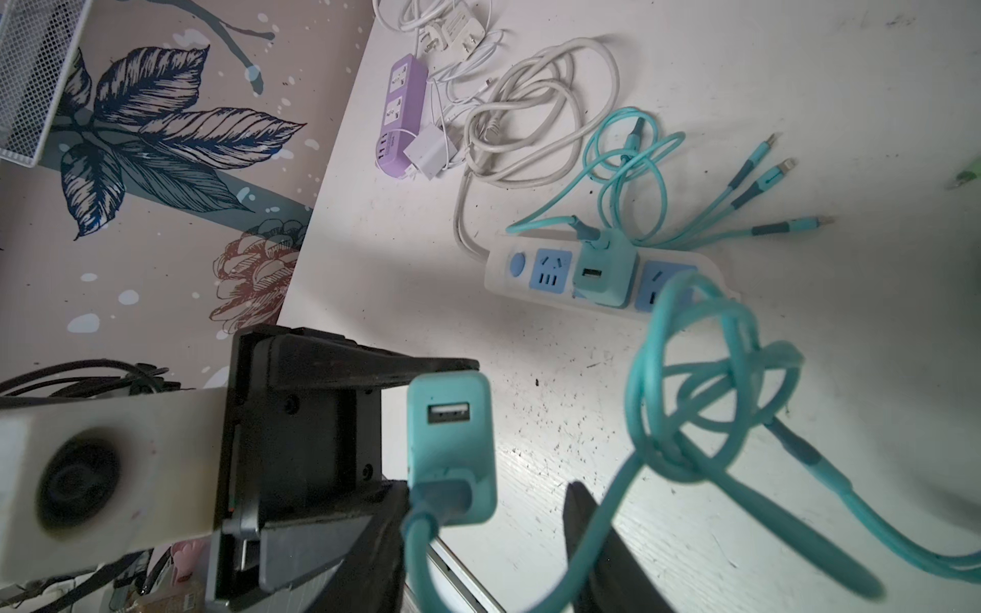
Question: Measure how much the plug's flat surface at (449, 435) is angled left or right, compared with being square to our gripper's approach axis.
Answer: Left by 1 degree.

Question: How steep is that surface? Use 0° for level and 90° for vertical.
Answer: 37 degrees.

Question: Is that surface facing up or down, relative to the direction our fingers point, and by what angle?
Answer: Up by 39 degrees.

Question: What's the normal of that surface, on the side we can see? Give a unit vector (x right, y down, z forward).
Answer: x=0.00, y=-0.20, z=-0.98

